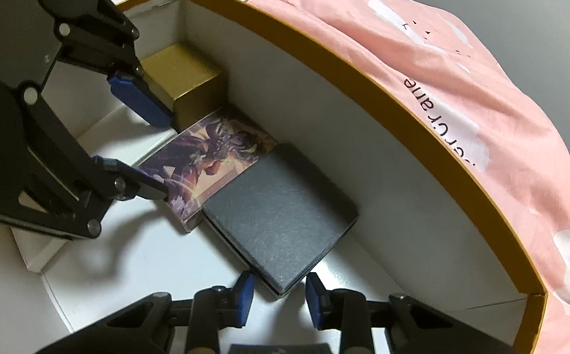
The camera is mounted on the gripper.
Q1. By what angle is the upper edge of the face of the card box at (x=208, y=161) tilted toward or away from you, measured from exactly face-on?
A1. away from me by 30 degrees

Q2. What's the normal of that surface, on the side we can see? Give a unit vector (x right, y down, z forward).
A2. (0.16, -0.44, -0.88)

